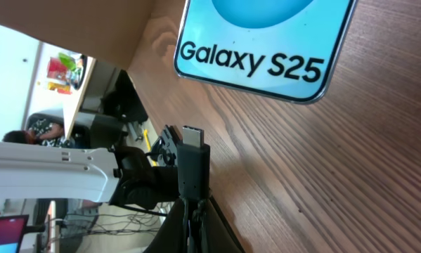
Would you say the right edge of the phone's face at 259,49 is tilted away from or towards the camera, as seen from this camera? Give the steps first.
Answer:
Normal (right, down, forward): [-0.47, 0.03, -0.88]
Result: towards the camera
